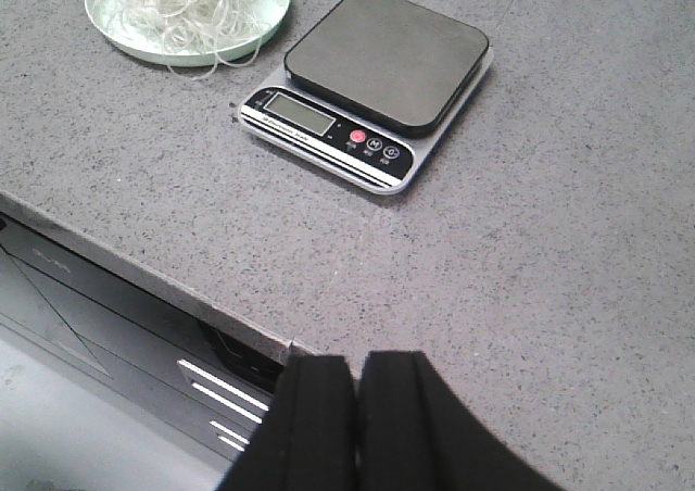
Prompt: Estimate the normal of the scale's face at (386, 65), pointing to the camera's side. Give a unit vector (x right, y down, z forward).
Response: (0.07, -0.54, -0.84)

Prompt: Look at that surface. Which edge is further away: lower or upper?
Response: the upper edge

